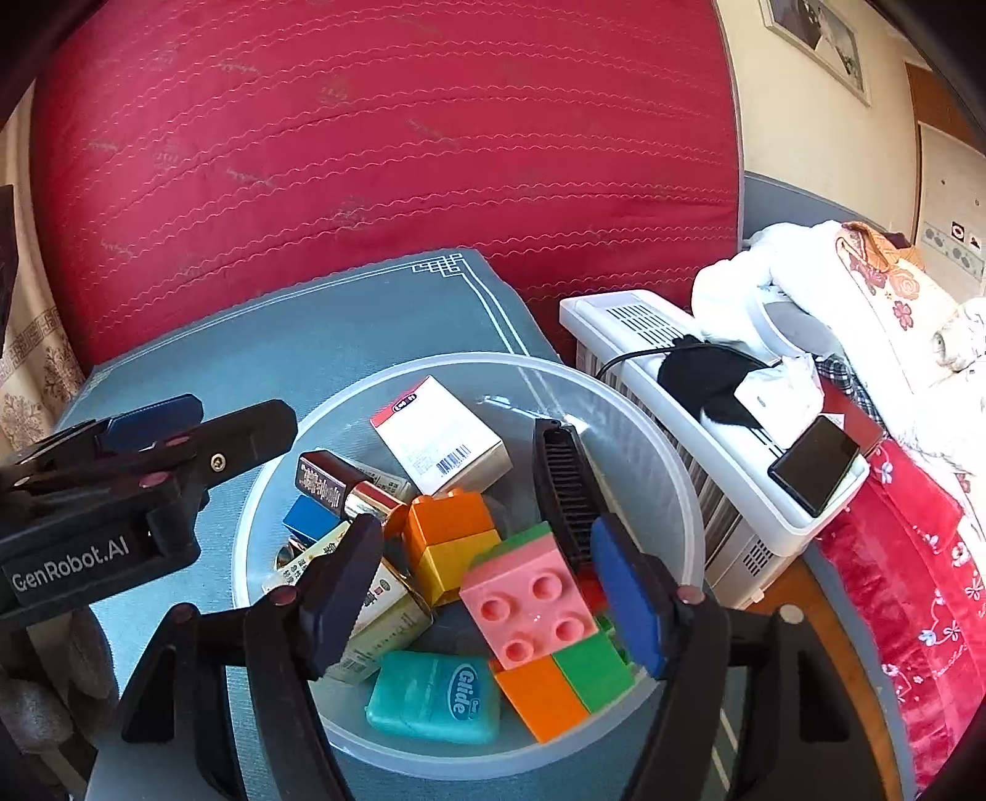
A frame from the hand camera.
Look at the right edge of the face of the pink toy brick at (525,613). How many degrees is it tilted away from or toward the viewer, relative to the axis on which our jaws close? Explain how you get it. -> Normal (right, down, forward): x=-0.09, y=-0.19, z=-0.98
Line between the fingertips: x=1.00, y=0.00, z=0.02
Result: Toward by 6 degrees.
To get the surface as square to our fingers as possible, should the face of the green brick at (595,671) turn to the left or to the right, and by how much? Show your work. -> Normal (right, down, forward): x=0.08, y=-0.50, z=-0.86
Fingers: x=-0.02, y=-0.20, z=0.98
Result: Turn it left by 5 degrees.
